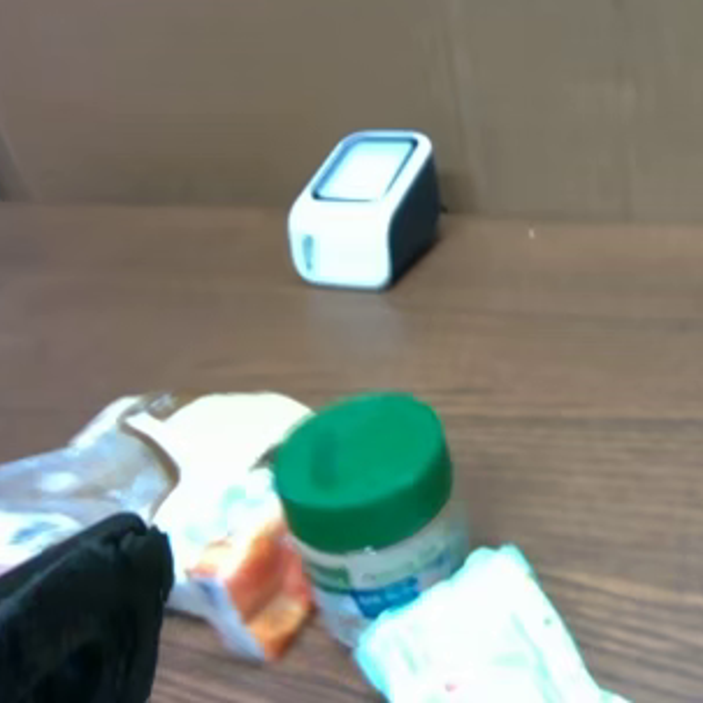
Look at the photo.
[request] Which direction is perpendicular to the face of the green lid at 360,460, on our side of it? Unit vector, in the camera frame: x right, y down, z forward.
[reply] (-0.24, -0.81, -0.53)
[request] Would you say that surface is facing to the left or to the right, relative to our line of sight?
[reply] to the left
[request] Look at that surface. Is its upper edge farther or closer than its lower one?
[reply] farther
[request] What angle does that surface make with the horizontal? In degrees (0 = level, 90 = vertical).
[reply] 3 deg
